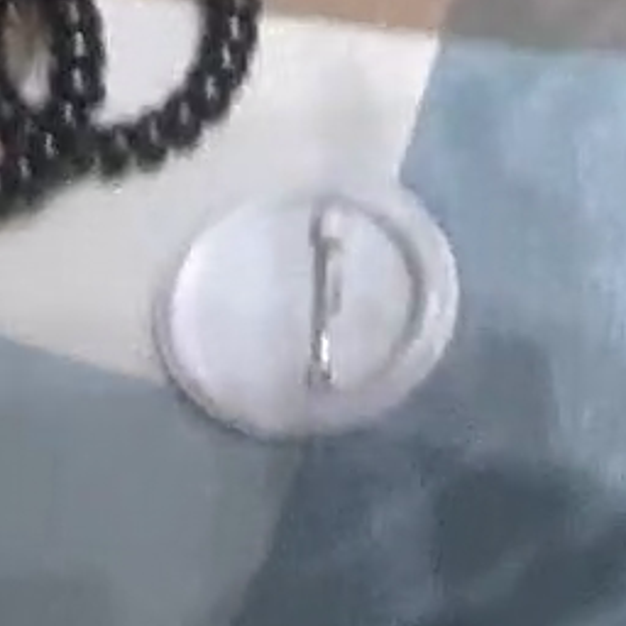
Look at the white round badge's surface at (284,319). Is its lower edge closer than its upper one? Yes
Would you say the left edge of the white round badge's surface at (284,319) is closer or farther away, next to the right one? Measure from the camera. Farther away
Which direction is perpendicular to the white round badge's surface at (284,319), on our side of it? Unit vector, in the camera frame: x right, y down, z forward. x=-0.24, y=-0.23, z=-0.94
